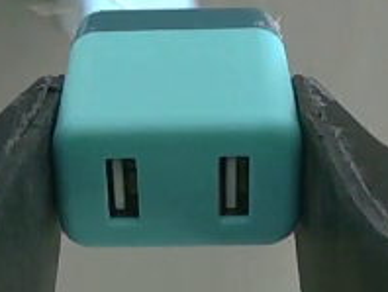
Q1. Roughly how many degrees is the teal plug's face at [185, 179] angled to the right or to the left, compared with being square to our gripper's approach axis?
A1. 1 deg left

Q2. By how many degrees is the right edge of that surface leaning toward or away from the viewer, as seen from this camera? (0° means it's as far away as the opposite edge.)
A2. 1 deg toward

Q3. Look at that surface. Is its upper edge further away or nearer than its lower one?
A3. Nearer

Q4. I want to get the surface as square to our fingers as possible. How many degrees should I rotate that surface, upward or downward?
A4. Turn it 31 deg down

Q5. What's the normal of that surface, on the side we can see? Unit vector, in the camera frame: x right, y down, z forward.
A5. (-0.01, 0.49, -0.87)

